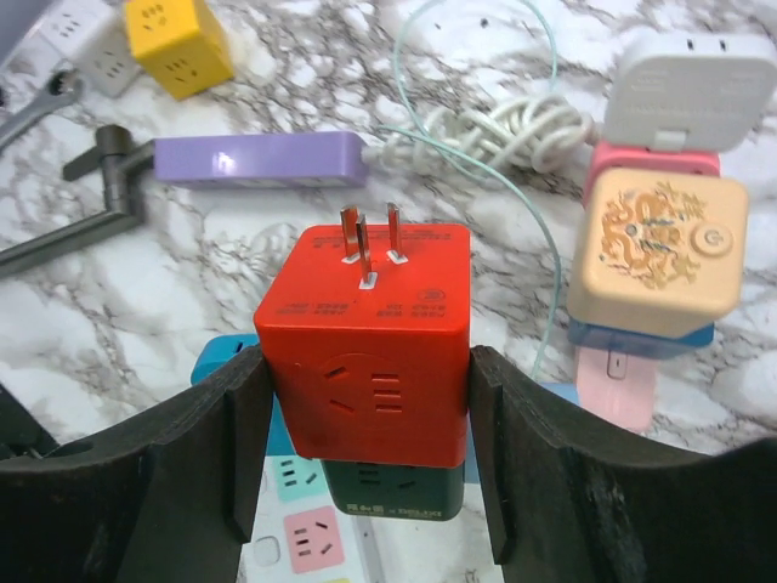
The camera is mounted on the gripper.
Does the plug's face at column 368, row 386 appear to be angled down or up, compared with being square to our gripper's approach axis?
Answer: up
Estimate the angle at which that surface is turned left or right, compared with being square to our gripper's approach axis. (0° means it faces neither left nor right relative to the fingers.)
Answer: 8° left
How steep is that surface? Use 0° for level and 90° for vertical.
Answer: 47°
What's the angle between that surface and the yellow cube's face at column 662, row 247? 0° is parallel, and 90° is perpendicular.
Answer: 48°
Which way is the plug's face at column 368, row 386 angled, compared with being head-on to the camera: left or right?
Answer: left
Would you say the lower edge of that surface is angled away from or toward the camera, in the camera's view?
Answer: away from the camera
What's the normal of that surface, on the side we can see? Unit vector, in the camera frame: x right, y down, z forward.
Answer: (-0.13, 0.56, -0.82)
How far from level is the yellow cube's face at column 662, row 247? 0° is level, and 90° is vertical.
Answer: 4°
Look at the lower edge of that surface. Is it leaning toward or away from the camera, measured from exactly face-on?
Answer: toward the camera
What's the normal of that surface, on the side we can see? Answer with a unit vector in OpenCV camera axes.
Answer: (-0.25, -0.24, -0.94)
